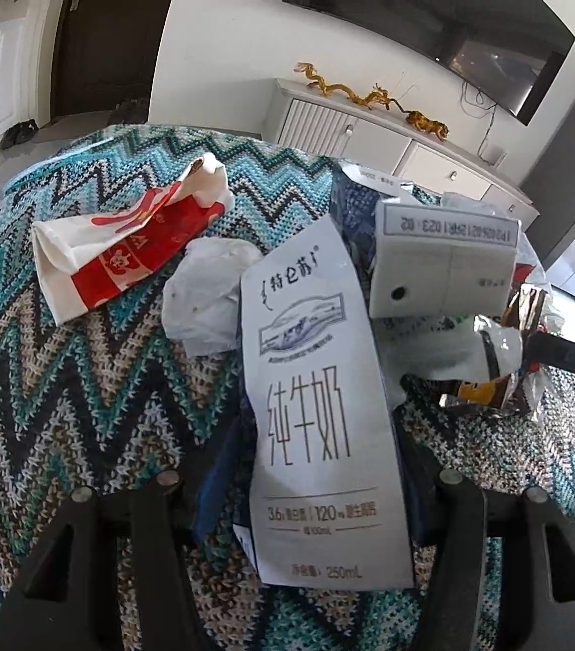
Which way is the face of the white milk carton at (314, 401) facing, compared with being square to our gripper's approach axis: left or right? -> left
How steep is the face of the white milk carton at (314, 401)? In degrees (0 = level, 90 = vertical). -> 50°
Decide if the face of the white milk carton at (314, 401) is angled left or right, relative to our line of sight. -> left
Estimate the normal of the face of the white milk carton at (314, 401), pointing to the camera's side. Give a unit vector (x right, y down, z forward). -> x=-0.54, y=-0.32, z=-0.78
